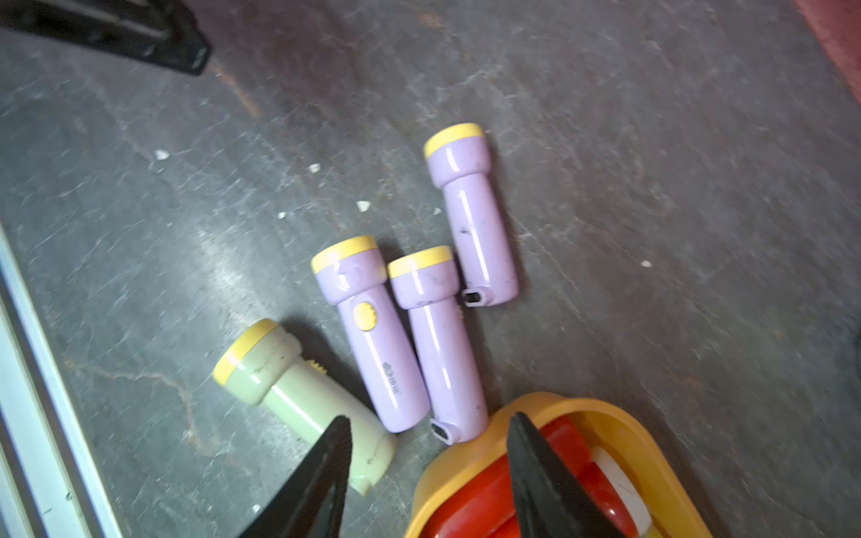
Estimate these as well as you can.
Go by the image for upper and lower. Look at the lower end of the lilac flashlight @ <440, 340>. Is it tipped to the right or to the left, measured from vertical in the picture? Right
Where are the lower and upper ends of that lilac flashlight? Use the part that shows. <470, 439> and <413, 253>
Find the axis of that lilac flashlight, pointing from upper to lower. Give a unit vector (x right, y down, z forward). [0.31, 0.95, 0.03]
